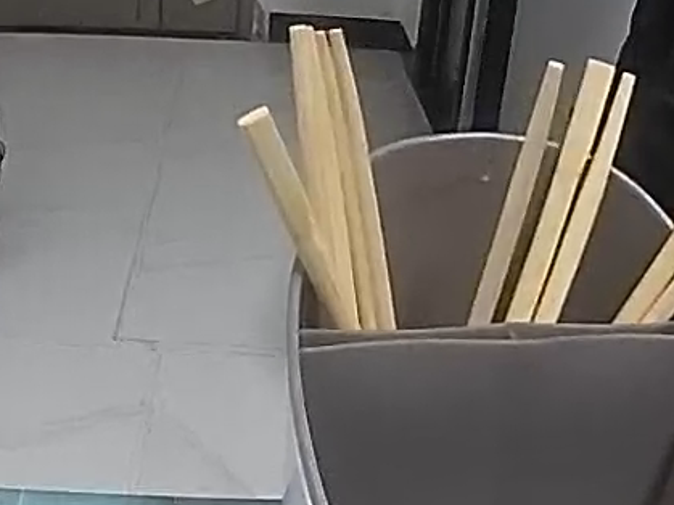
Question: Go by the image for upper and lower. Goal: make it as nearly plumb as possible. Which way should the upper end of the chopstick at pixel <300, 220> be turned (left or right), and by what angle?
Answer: Turn it right by 24 degrees.

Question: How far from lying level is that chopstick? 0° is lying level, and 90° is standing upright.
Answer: 63 degrees.

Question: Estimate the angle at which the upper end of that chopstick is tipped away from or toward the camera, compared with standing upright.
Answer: Toward by 13 degrees.

